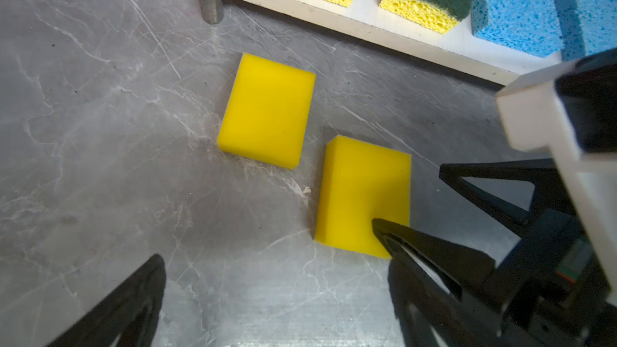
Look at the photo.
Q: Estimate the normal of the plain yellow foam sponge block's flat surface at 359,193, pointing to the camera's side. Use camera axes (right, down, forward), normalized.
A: x=0.27, y=-0.16, z=-0.95
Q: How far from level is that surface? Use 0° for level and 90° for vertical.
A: 0 degrees
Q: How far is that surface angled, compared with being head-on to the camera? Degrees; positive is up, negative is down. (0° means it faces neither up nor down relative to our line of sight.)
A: 6
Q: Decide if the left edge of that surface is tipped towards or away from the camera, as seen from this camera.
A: Towards the camera
